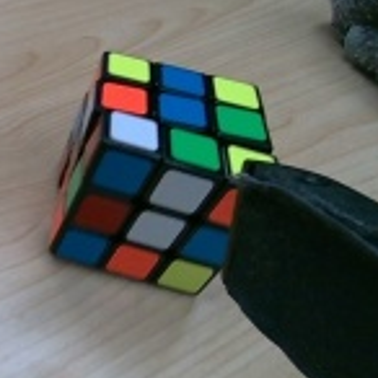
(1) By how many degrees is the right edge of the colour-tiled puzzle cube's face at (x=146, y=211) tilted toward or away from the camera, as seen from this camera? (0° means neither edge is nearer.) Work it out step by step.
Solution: Normal (right, down, forward): (0.07, 0.67, -0.74)
Result: away by 2 degrees
